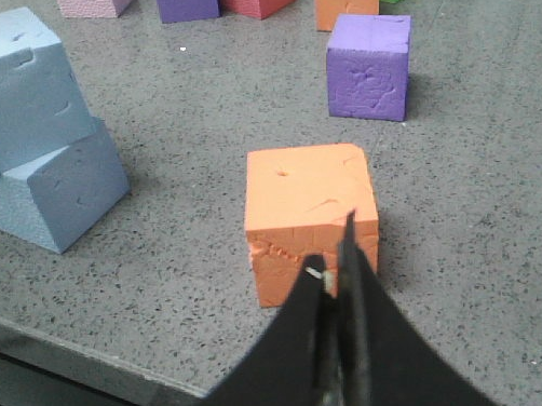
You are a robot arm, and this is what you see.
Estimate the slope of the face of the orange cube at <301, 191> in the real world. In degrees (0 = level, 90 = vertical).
1°
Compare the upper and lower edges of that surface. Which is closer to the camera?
lower
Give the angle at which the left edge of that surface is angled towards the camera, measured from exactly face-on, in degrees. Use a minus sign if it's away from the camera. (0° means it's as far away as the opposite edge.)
-4
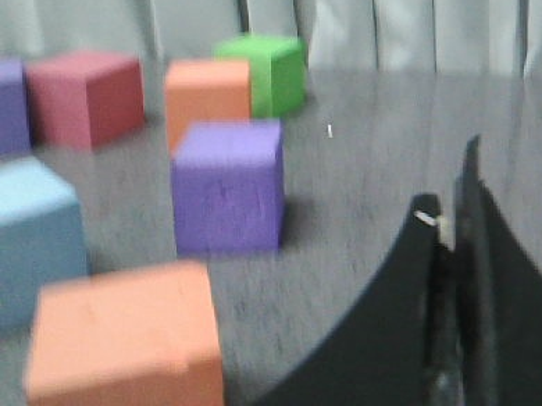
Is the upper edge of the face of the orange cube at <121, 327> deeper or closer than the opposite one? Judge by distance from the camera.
deeper
